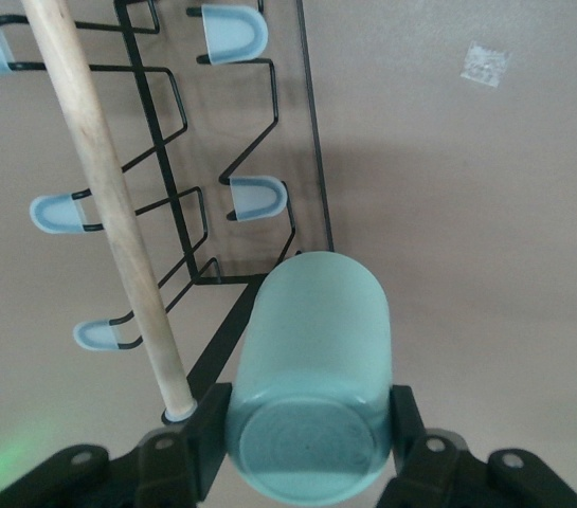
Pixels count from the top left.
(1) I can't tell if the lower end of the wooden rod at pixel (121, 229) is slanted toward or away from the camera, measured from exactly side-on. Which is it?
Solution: away from the camera
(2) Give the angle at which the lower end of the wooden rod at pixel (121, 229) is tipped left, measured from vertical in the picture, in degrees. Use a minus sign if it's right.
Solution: -19
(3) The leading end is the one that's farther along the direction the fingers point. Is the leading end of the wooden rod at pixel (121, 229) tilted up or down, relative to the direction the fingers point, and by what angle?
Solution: 75° down
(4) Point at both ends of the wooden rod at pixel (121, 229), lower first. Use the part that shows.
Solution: (184, 417) and (44, 0)
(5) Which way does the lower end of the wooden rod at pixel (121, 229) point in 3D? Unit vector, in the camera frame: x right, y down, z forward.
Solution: x=0.16, y=0.92, z=0.35
